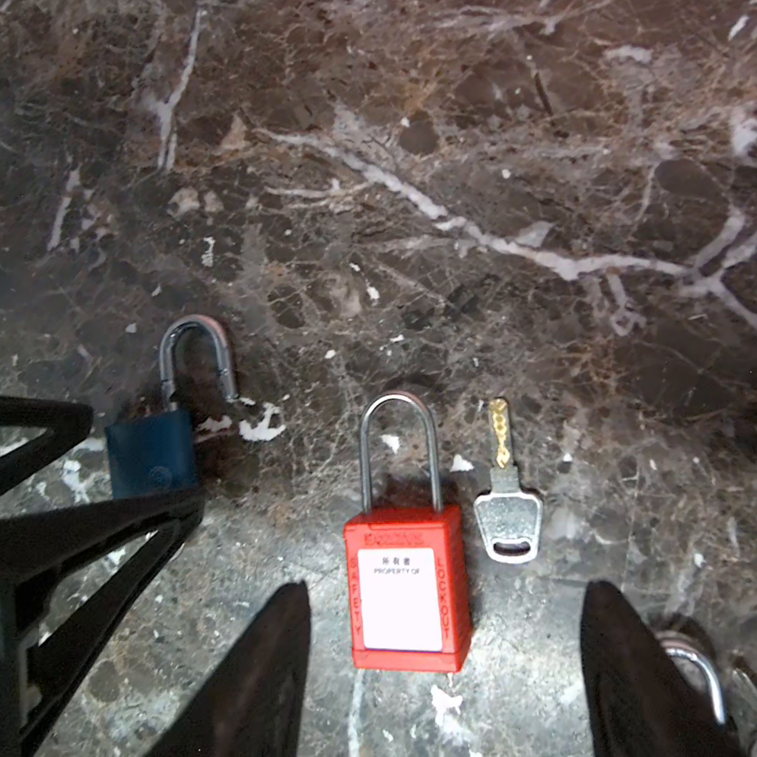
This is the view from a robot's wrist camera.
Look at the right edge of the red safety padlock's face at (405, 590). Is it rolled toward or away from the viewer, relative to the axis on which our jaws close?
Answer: toward the viewer
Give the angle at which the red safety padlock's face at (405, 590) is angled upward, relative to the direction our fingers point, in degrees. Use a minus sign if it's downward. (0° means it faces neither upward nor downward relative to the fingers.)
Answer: 31
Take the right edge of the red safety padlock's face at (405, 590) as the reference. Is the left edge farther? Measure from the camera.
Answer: yes
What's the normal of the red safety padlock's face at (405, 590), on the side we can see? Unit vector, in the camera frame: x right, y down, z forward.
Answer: x=-0.37, y=0.03, z=-0.93
